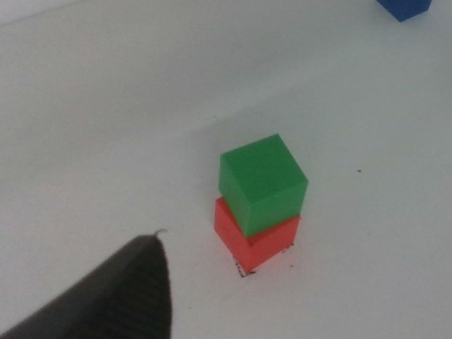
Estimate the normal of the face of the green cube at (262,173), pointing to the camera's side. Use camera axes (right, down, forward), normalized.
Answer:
x=0.04, y=-0.50, z=-0.86
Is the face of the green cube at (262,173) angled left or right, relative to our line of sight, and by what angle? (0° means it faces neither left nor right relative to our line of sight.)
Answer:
6° right.
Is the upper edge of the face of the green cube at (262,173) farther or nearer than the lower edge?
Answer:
Farther.
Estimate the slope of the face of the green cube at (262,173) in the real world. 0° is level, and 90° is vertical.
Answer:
4°.
